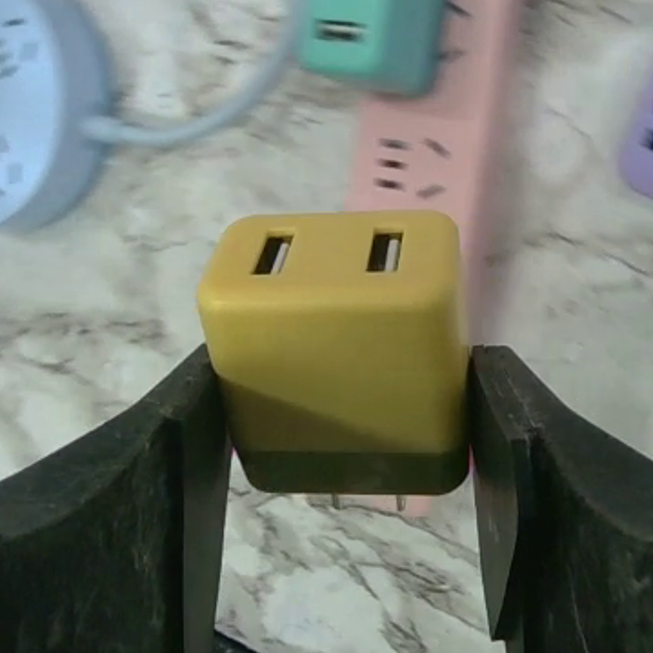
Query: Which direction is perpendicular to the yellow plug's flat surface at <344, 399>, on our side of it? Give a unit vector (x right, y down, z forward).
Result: x=-0.15, y=0.62, z=-0.77
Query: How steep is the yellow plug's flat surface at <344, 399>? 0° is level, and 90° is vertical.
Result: 32°
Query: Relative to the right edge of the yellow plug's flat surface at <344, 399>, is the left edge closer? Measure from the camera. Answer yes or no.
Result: No
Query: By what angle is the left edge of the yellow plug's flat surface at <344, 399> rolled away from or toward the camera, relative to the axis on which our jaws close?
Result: Away from the camera by 5°
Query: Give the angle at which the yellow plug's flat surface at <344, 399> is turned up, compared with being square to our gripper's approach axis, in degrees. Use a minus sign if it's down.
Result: 17
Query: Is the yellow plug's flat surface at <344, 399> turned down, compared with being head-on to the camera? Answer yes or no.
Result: Yes
